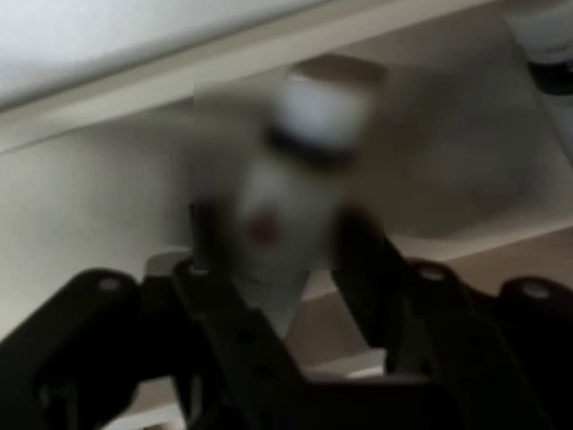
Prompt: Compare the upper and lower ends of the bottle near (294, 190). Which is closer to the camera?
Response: Upper

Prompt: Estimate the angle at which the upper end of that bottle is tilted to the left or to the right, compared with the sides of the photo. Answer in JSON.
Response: {"direction": "right", "degrees": 19}

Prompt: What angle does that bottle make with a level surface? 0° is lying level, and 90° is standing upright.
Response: 7°

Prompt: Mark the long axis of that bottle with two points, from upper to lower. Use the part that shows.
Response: (341, 54) and (248, 323)

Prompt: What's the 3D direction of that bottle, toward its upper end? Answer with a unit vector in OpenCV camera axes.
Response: [0.32, -0.92, -0.25]

